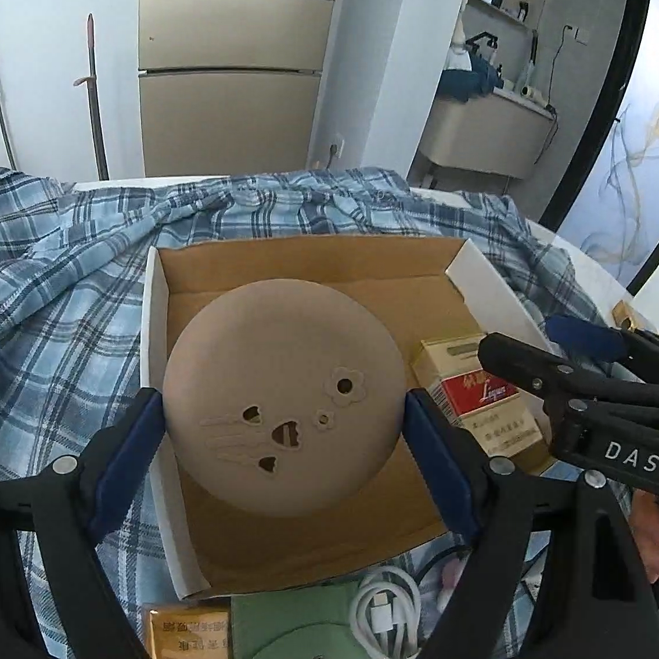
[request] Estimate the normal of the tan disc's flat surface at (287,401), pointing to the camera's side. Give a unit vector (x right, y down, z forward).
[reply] x=0.22, y=-0.13, z=-0.97
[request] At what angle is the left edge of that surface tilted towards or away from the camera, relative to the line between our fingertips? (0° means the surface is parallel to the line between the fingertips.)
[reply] 5° towards
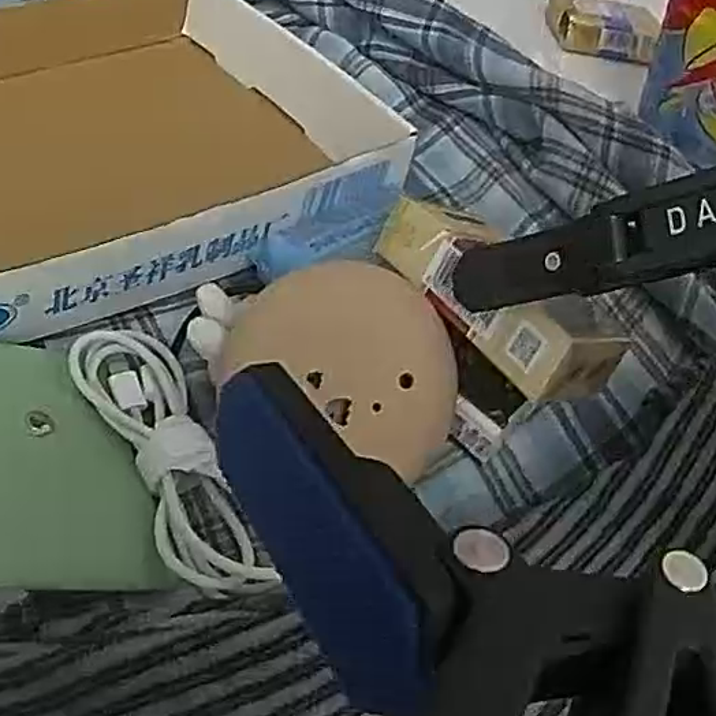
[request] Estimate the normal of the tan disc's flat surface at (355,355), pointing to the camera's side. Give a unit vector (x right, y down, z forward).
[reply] x=0.24, y=-0.27, z=-0.93
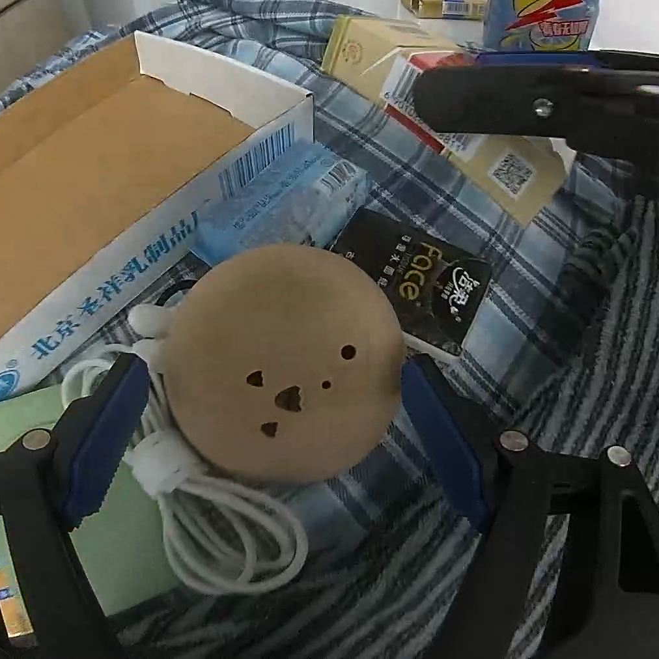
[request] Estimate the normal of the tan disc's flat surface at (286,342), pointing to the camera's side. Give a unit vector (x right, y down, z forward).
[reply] x=0.11, y=0.03, z=-0.99
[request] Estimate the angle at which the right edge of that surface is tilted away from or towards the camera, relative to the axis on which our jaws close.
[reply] 2° towards
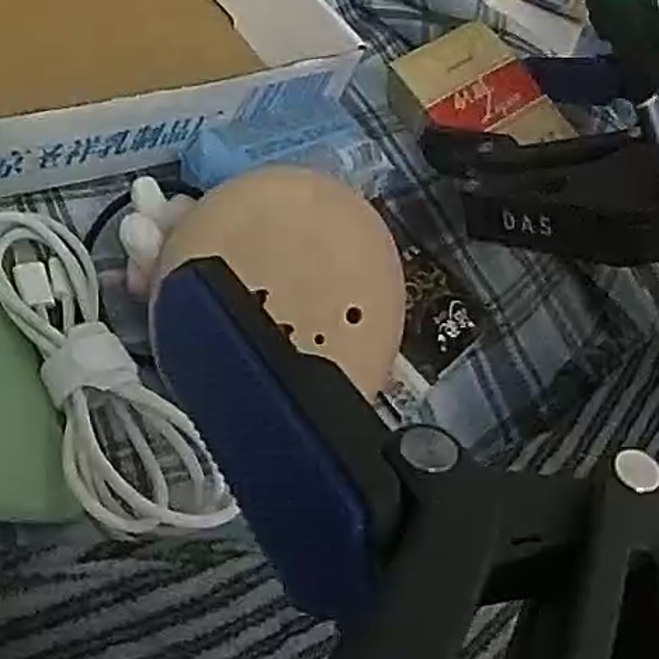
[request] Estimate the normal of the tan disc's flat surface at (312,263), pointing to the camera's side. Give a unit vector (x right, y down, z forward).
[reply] x=0.45, y=-0.16, z=-0.88
